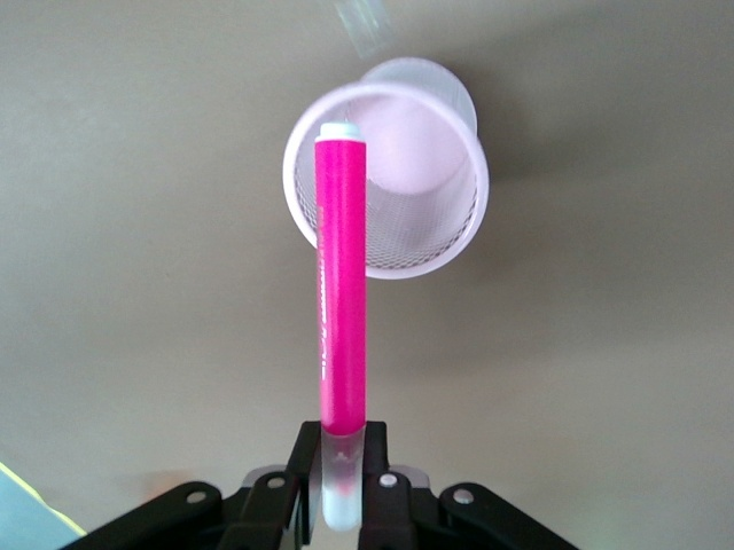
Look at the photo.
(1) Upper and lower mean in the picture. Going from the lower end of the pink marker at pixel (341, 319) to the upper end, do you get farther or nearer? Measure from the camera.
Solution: nearer
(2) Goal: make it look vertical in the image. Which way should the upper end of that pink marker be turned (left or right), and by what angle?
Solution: turn it 1° right
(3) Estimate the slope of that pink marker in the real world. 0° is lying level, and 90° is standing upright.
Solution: 22°
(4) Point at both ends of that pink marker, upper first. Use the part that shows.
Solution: (338, 123) and (345, 529)
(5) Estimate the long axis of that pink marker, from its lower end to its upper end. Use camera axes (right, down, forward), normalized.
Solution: [0.00, -0.98, -0.21]
